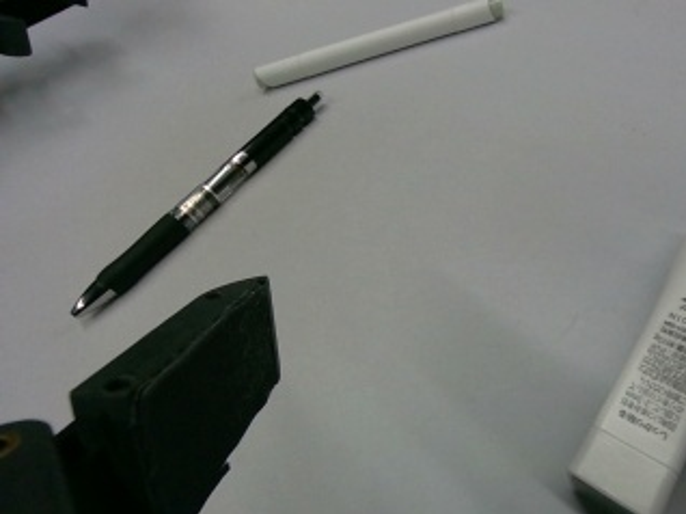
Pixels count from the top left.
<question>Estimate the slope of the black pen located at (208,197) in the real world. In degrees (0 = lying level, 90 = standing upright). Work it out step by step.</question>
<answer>Ends: left (75,316); right (320,96)
Axis, right to left (right, down, forward): [-0.63, 0.73, -0.26]
Up: [-0.41, -0.59, -0.70]
Result: 0 degrees</answer>
